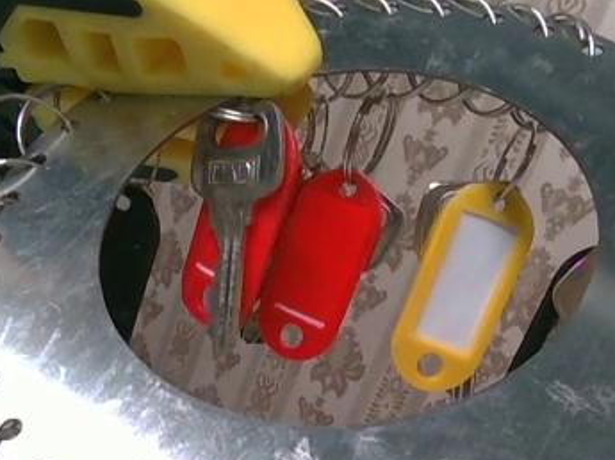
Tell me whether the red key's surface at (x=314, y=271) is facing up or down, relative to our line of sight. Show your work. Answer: Normal (right, down, forward): (-0.09, 0.14, -0.99)
Result: down
